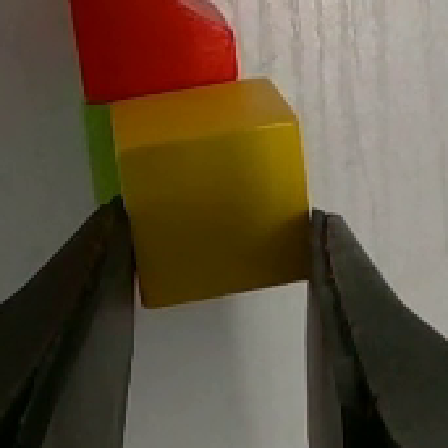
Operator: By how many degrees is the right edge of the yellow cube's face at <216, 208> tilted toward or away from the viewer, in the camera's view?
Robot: 5° away
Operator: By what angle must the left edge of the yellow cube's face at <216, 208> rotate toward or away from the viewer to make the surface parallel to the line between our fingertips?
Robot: turn it 8° away from the viewer
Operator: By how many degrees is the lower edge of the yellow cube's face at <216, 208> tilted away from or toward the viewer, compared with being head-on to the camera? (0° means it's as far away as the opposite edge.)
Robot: 17° away
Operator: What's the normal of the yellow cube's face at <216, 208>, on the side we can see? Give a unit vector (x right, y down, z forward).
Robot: x=0.10, y=0.31, z=-0.95
